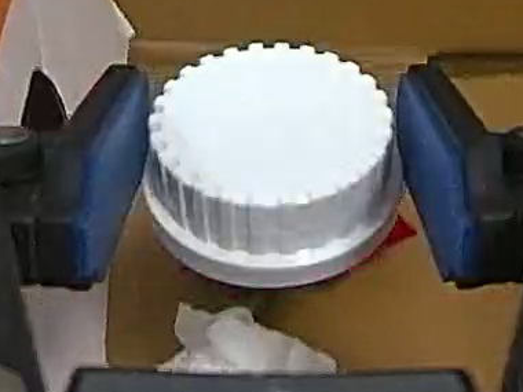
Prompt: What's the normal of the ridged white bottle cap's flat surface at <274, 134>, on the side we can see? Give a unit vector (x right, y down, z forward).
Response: x=-0.04, y=-0.63, z=-0.77

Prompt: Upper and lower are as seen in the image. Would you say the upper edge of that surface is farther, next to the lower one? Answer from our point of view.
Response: yes

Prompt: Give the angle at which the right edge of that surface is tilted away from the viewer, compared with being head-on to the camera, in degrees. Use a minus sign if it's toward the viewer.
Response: -3

